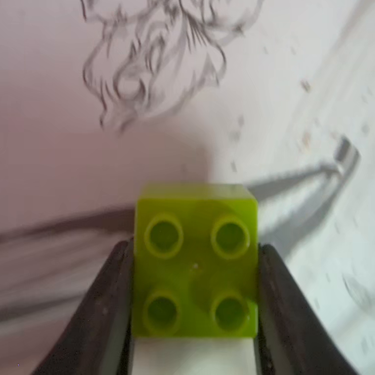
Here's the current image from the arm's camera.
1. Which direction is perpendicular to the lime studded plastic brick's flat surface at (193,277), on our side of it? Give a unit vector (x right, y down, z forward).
(0.00, 0.18, -0.98)
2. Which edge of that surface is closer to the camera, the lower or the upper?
Upper.
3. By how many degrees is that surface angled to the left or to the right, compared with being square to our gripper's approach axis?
Right by 2°.
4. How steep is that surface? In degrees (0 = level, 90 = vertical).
7°.
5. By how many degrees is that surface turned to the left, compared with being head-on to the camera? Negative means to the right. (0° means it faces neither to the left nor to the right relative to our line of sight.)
-1
